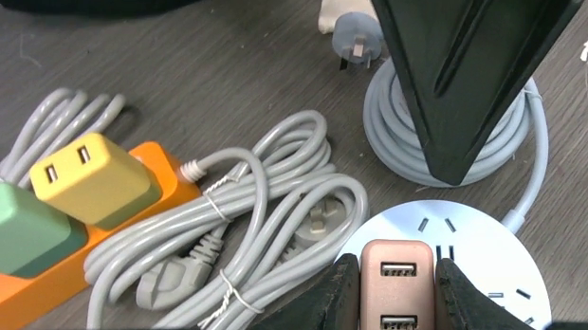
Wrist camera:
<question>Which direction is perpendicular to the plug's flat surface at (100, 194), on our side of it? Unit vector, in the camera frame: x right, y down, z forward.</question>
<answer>x=0.44, y=0.62, z=-0.65</answer>
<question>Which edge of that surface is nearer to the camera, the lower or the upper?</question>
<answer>The upper edge.</answer>
